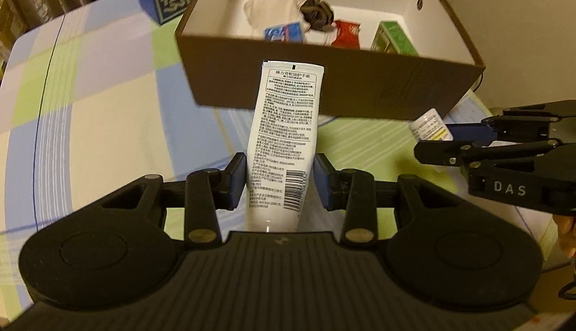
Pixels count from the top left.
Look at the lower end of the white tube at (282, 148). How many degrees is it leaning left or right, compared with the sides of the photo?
8 degrees left

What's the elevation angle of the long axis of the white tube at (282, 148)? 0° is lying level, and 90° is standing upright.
8 degrees

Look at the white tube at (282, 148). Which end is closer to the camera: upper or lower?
lower

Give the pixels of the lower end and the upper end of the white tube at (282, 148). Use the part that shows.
(269, 234) and (294, 61)

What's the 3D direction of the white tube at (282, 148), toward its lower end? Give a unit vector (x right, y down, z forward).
(-0.13, 0.96, -0.24)

